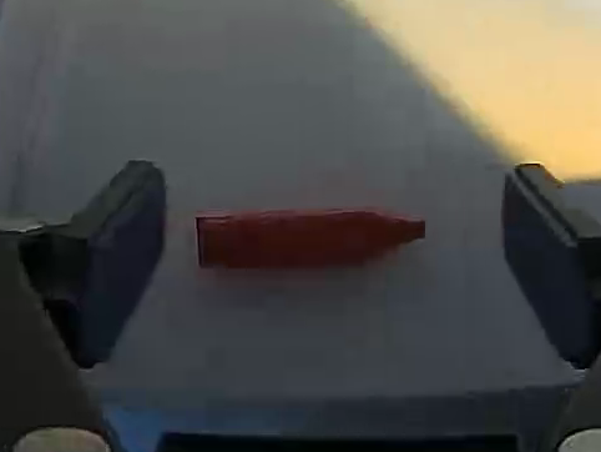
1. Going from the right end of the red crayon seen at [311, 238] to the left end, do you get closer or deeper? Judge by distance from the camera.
Closer.
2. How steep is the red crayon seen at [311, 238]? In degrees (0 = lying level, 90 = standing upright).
3 degrees.
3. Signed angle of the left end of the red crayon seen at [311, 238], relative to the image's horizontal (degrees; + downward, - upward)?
3
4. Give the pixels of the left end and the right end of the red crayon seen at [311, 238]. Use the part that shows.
[197, 243] and [425, 230]
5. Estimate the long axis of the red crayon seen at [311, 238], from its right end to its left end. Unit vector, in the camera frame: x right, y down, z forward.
x=-0.99, y=0.06, z=-0.13
